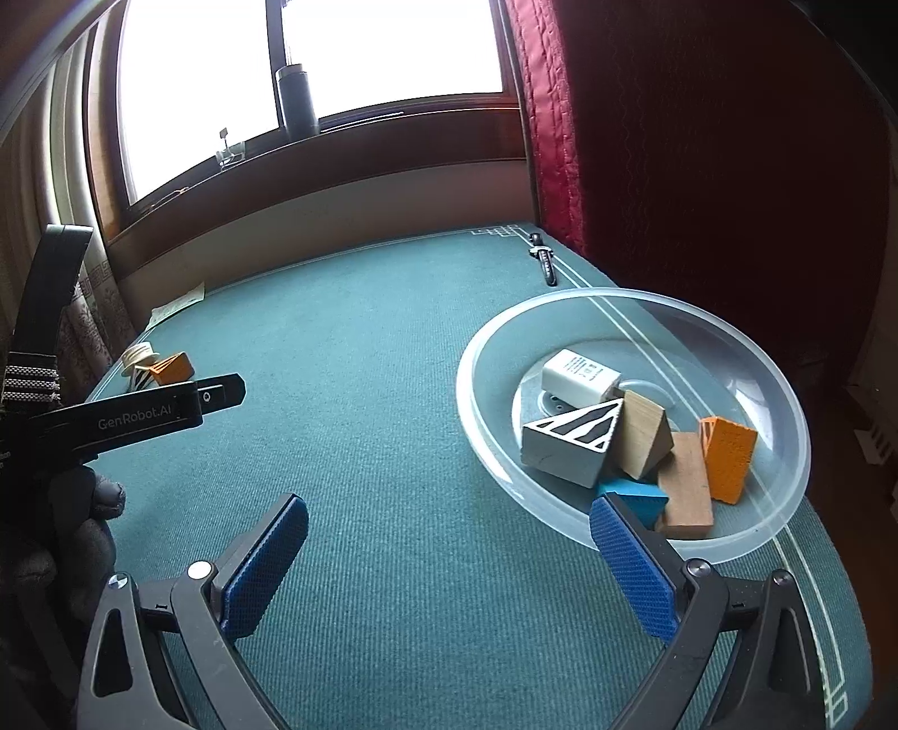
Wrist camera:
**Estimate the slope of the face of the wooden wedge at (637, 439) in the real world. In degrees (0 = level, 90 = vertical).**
64 deg

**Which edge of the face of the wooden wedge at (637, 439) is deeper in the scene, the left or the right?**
left

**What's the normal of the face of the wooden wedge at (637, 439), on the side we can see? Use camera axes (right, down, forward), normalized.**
[-0.93, -0.16, -0.33]

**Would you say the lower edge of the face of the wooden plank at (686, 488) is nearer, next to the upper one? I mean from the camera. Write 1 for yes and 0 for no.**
1

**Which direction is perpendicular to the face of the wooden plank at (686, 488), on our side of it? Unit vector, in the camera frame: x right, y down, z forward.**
[-0.22, -0.81, -0.55]

